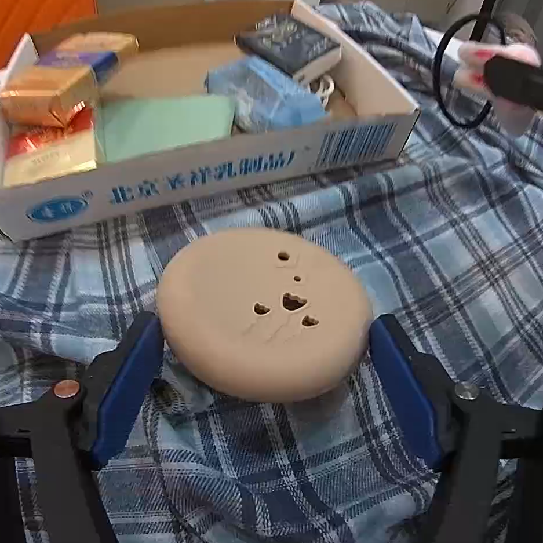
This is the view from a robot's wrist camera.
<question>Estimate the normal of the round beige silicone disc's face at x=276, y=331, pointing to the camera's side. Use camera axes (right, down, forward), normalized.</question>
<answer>x=0.16, y=-0.66, z=-0.74</answer>
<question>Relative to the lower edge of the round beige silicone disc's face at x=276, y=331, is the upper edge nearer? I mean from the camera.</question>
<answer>no</answer>
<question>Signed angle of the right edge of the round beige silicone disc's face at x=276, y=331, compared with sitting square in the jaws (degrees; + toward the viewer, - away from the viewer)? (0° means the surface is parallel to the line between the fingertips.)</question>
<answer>-7</answer>
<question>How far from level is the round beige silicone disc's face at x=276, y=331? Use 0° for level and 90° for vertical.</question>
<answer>13 degrees</answer>
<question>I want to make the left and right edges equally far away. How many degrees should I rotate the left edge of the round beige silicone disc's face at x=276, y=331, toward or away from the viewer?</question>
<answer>turn it away from the viewer by 12 degrees</answer>
